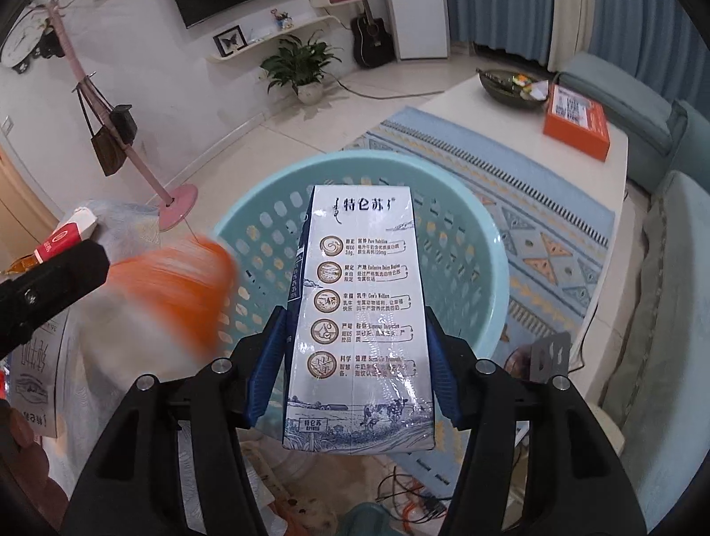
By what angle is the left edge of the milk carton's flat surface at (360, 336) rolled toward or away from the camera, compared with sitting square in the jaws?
away by 2°

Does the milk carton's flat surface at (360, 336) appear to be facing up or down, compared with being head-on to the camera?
up

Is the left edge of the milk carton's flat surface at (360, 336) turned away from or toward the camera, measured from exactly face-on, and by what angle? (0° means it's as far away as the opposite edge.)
0°

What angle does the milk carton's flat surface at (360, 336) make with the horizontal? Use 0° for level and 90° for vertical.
9°

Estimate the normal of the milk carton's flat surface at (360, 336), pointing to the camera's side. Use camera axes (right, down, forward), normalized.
[-0.03, -0.47, -0.88]

